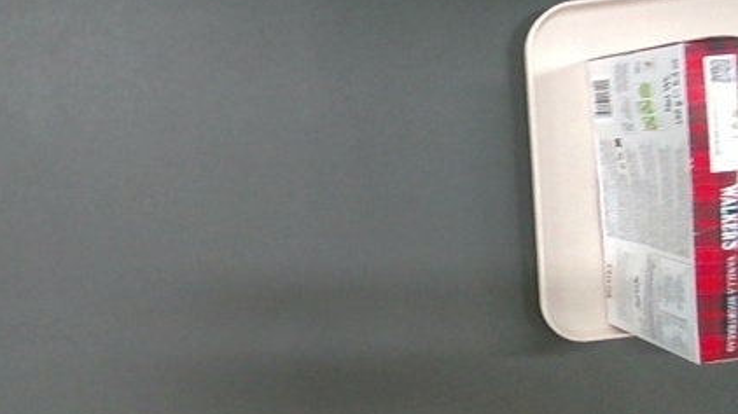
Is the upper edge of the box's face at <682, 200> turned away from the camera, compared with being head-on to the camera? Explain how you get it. Normal (right, down, forward): [-0.97, 0.14, -0.22]
Result: no
